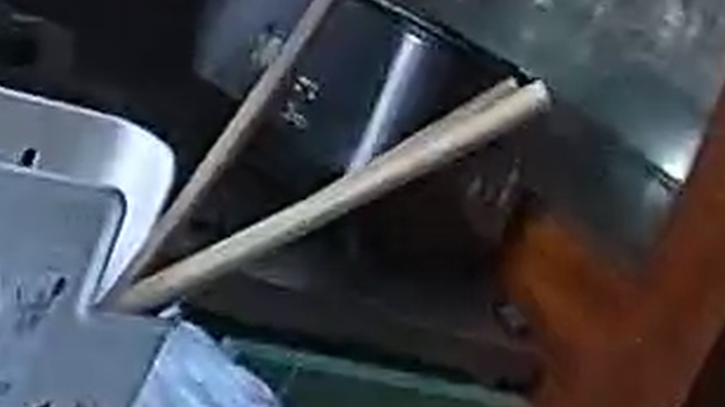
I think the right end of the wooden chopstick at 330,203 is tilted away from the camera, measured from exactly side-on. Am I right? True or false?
False.

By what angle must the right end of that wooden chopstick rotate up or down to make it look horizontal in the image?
Turn it down by 28°.

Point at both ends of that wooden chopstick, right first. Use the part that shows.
548,85 and 105,318

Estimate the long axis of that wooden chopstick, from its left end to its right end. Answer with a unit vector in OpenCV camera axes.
x=0.88, y=-0.44, z=-0.16

